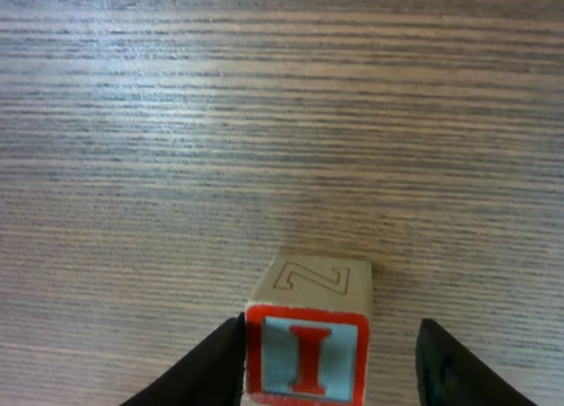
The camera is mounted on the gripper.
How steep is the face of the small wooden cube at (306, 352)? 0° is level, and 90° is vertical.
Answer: 3°.
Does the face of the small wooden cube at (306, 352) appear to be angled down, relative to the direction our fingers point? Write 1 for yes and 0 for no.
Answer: 0
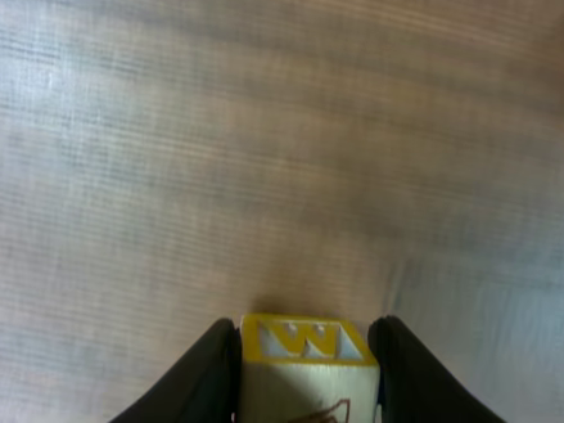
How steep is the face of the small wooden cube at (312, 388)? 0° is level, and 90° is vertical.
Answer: 2°.
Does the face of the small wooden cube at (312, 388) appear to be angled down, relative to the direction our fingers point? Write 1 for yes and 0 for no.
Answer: 0
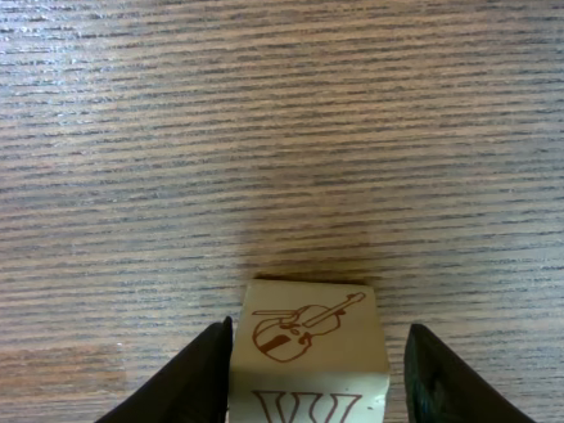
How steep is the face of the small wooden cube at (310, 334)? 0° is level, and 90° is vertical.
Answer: 84°.
